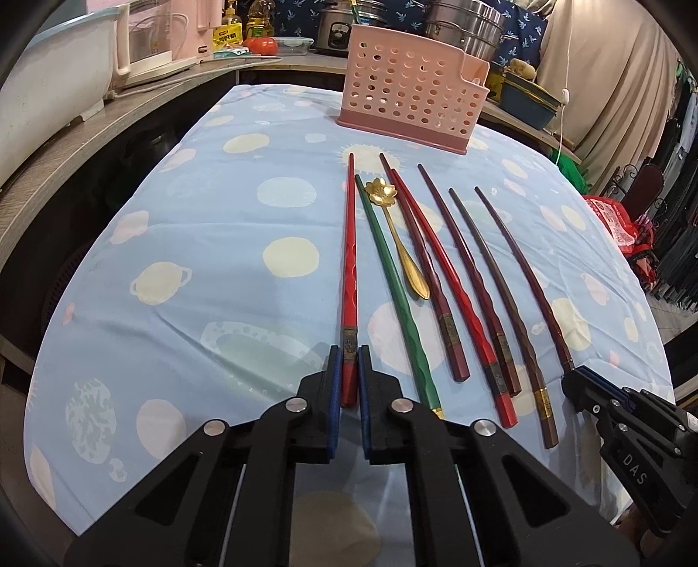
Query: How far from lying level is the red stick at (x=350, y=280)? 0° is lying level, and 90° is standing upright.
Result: 1°.
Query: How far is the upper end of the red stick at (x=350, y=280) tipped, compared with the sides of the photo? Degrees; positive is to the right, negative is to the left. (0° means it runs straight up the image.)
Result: 0
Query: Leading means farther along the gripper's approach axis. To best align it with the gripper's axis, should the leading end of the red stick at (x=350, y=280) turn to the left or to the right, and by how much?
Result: Turn it to the left by 1°.
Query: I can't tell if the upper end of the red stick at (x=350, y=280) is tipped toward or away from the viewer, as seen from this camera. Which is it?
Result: Away from the viewer.
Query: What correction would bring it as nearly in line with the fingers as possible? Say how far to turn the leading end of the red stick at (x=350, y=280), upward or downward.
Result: Turn it downward by 37°.
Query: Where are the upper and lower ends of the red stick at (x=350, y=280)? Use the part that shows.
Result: (x=350, y=153) and (x=349, y=407)
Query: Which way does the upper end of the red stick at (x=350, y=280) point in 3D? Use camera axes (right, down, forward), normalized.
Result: (0.01, -0.79, 0.61)
